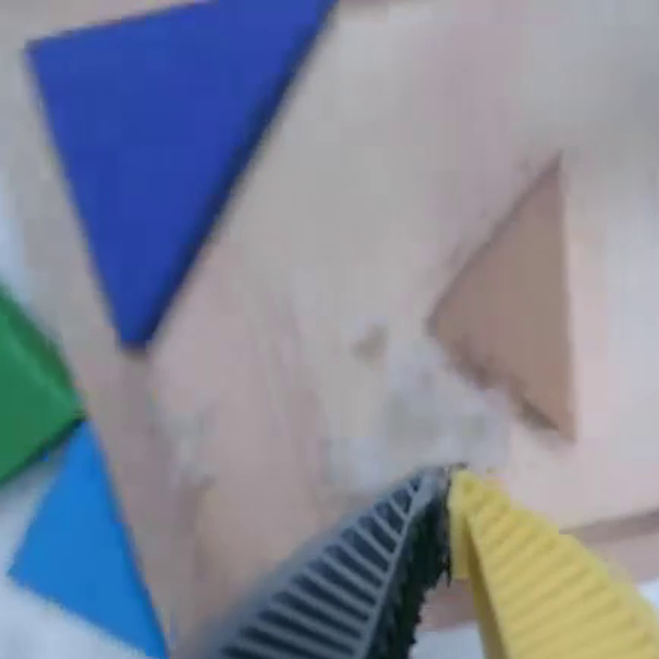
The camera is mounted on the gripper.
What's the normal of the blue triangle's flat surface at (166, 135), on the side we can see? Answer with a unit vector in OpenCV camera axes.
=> [-0.20, 0.26, -0.94]
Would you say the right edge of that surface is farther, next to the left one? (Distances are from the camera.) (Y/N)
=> N
